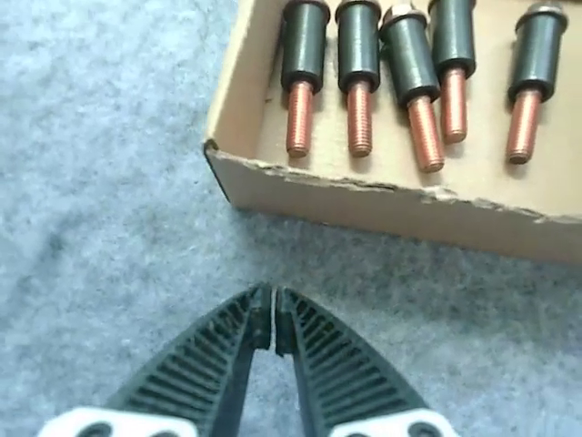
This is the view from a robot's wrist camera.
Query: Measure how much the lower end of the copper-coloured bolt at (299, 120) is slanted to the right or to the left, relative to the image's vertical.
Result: left by 2 deg
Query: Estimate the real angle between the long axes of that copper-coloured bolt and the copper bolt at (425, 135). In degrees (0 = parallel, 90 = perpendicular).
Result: 9 deg
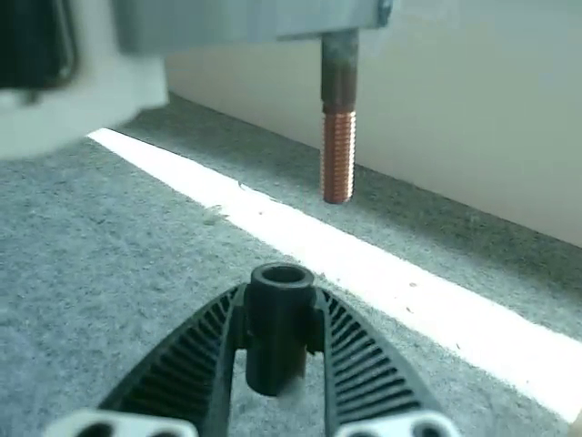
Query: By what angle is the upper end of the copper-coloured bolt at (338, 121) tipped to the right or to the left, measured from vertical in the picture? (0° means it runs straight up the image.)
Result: left by 1 deg
